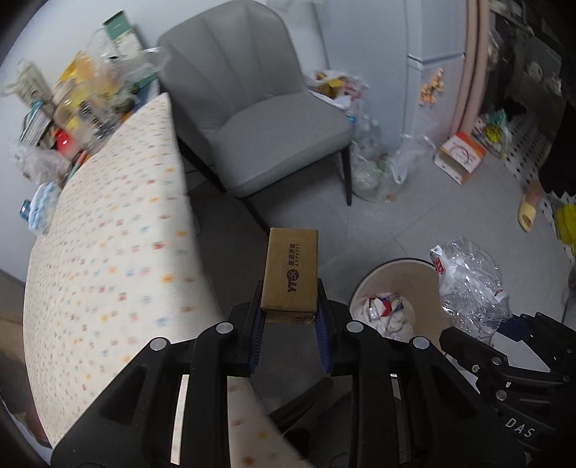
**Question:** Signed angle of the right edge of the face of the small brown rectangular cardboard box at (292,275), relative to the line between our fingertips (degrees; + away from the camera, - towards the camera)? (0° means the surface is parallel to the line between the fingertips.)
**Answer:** 0

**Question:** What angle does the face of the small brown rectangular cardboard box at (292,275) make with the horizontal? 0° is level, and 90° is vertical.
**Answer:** 16°

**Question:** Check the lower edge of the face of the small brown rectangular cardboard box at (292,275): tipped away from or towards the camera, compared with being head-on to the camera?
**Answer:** towards

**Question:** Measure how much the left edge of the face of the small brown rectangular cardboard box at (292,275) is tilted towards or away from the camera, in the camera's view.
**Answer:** towards by 2°

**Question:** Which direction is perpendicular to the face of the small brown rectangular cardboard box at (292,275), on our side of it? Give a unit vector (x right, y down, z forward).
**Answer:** x=0.02, y=-0.54, z=-0.84

